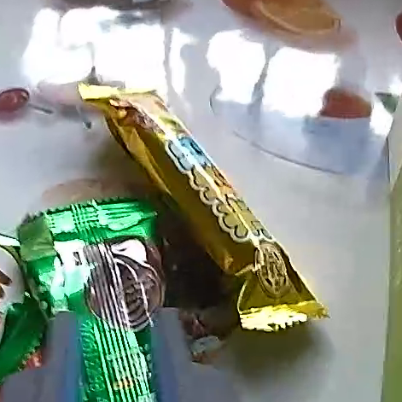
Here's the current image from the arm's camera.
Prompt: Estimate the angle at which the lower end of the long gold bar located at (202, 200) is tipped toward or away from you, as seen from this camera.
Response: 32° toward me.

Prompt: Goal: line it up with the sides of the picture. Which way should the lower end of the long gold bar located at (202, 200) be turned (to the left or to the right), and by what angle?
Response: Turn it 38° to the left.

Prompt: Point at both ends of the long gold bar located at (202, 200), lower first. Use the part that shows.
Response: (305, 335) and (96, 69)

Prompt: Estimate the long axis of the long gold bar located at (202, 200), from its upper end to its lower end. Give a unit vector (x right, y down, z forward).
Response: x=0.54, y=0.69, z=-0.48

